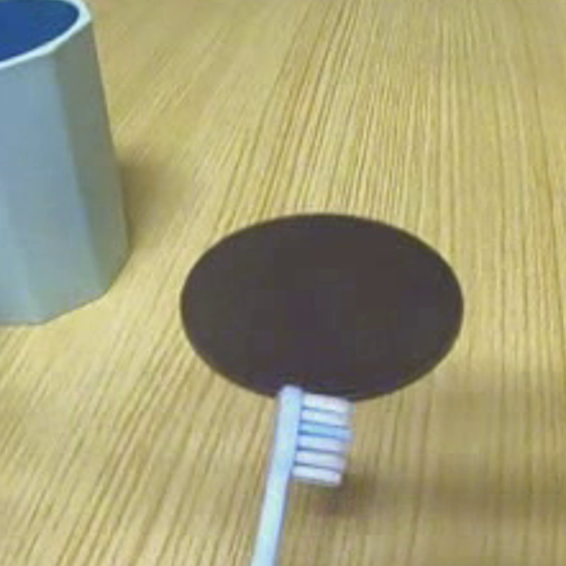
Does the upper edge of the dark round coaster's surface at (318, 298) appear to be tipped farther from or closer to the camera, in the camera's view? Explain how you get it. Normal (right, down, forward): x=-0.04, y=-0.72, z=-0.69
Result: farther
